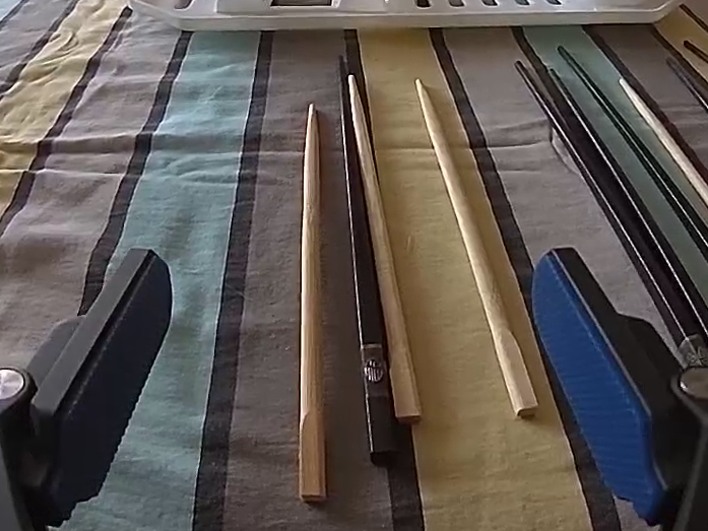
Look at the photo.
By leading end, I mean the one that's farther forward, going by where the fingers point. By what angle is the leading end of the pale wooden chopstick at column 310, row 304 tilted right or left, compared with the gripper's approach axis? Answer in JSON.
{"direction": "left", "degrees": 2}
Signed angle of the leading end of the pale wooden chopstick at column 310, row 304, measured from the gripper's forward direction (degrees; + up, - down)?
14
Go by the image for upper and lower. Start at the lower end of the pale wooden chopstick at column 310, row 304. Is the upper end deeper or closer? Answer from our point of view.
deeper
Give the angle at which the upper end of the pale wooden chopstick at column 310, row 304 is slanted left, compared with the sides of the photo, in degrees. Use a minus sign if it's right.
0
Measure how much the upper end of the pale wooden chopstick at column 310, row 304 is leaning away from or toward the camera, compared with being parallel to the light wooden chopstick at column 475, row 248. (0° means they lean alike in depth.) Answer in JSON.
{"direction": "none", "degrees": 0}
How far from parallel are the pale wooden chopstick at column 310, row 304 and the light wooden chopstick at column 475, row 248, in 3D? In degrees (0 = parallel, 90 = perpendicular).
2°
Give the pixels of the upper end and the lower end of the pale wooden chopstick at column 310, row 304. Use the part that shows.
column 312, row 105 and column 312, row 501
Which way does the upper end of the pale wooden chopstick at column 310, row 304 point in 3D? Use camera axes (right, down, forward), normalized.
(-0.05, -0.71, 0.70)
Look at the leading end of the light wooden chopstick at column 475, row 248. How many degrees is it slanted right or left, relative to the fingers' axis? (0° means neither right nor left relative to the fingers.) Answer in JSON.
{"direction": "left", "degrees": 4}
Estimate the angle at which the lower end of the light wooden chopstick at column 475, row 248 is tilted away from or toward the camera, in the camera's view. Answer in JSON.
{"direction": "toward", "degrees": 48}
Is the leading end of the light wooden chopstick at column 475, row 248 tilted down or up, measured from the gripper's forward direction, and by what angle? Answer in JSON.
{"direction": "up", "degrees": 15}
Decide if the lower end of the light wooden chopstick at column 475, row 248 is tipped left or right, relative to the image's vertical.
right
